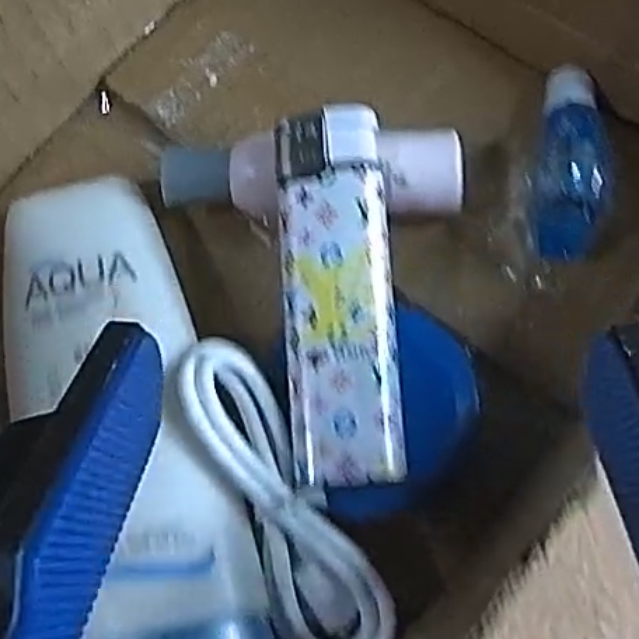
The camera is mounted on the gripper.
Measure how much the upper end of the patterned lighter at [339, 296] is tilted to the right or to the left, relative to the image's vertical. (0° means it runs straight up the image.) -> Left by 3°
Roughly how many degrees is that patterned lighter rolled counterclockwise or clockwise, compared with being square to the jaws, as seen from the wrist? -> CCW by 4°
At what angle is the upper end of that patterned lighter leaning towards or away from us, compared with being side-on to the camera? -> Away by 11°
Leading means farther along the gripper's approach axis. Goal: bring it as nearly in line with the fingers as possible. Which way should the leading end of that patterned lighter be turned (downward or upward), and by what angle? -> Turn it down by 53°
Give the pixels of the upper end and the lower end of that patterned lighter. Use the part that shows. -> [331, 105] and [348, 486]
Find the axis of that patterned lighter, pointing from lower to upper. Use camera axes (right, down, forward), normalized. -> [-0.04, -0.99, 0.16]
